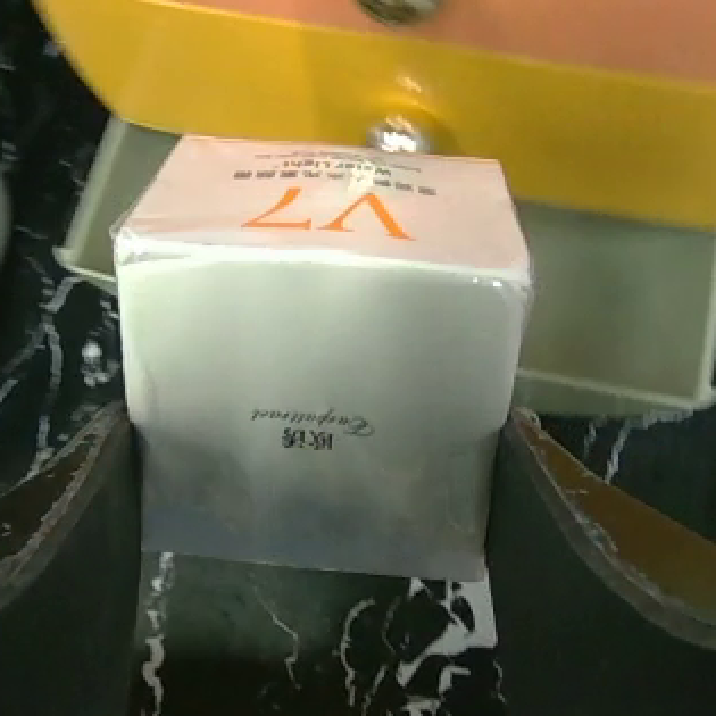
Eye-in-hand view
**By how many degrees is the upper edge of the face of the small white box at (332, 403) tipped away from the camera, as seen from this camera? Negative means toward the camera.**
-31

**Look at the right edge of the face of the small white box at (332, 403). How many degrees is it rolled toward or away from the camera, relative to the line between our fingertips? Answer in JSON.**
{"direction": "toward", "degrees": 1}

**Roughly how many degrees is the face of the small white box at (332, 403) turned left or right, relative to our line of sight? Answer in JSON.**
{"direction": "left", "degrees": 2}

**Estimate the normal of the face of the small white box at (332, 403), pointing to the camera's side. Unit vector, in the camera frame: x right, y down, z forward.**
x=0.00, y=0.46, z=-0.89

